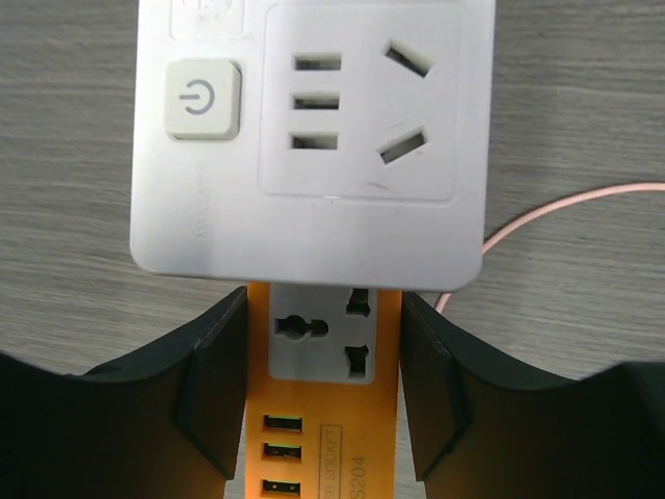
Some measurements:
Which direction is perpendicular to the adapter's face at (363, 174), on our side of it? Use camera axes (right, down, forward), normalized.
[-0.12, 0.05, -0.99]

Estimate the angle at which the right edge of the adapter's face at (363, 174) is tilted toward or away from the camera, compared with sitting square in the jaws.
7° toward the camera

